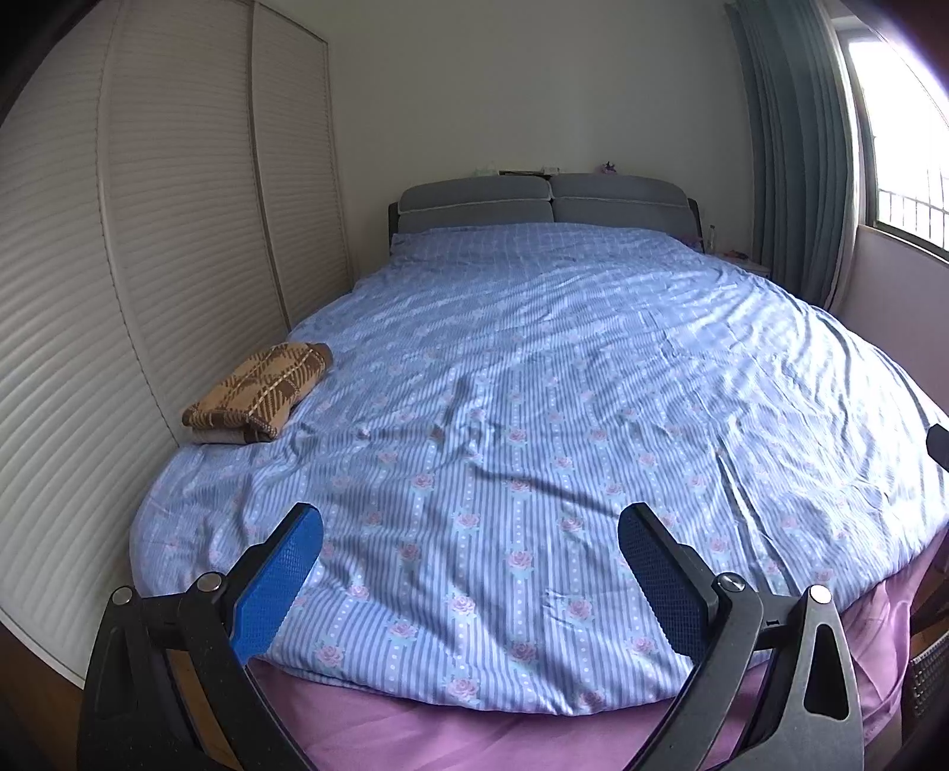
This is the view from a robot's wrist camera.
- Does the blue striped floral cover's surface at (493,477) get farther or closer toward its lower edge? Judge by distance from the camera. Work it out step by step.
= Normal (right, down, forward): x=-0.09, y=-0.84, z=-0.54
Result: Closer
